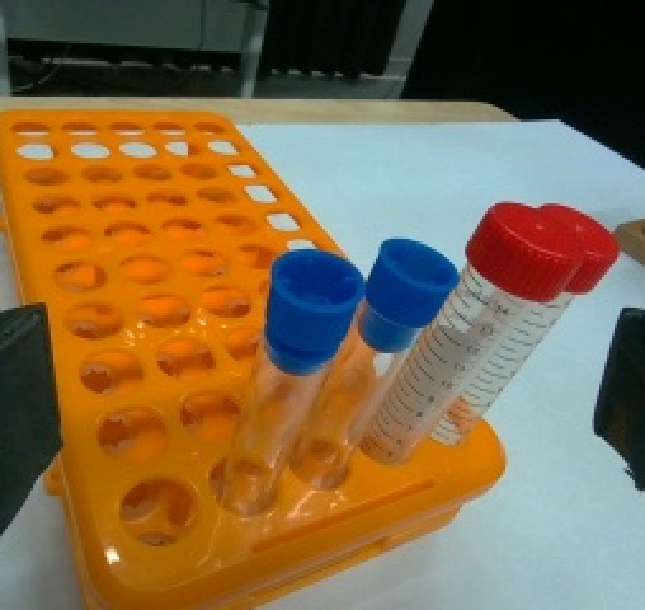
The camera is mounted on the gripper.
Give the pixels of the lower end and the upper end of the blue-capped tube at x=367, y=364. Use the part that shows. x=305, y=482 and x=428, y=247
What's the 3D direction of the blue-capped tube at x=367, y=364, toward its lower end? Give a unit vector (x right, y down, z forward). x=-0.30, y=0.73, z=0.61
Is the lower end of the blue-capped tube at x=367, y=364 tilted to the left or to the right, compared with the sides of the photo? left
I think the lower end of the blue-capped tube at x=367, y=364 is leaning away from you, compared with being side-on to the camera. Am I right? yes
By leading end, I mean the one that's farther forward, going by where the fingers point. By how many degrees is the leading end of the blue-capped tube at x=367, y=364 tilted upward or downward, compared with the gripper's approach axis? down by 67°
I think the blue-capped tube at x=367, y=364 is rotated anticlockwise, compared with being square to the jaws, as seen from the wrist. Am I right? no
